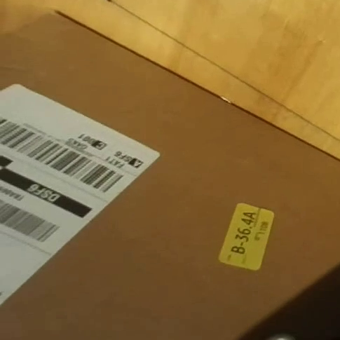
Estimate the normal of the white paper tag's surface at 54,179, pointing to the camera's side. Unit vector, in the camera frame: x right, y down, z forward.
x=0.13, y=-0.64, z=-0.75
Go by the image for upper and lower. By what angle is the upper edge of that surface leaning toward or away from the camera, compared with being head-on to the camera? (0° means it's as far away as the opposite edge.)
40° away from the camera
